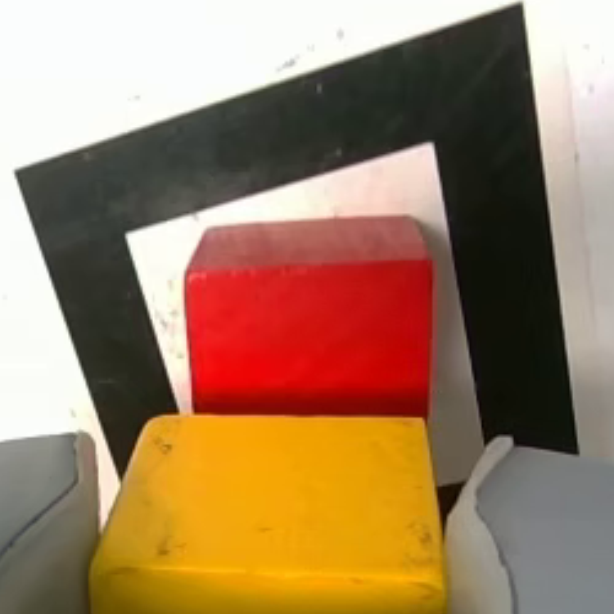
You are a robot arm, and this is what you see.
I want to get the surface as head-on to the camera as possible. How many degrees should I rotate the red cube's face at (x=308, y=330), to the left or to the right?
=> Turn it 1 deg right
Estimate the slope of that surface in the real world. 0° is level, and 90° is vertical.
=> 6 deg
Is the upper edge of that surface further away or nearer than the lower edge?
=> Nearer
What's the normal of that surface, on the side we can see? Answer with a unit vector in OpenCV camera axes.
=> x=-0.01, y=0.15, z=-0.99
